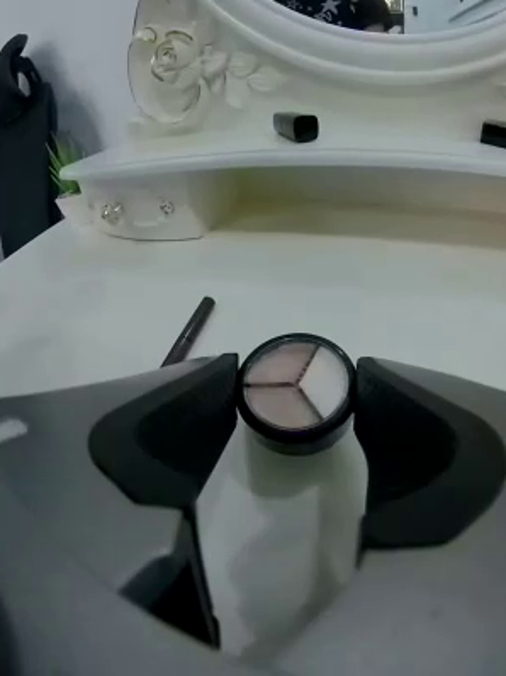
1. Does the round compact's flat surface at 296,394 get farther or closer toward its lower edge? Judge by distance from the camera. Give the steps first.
Normal (right, down, forward): (-0.13, -0.46, -0.88)
Result: Closer.
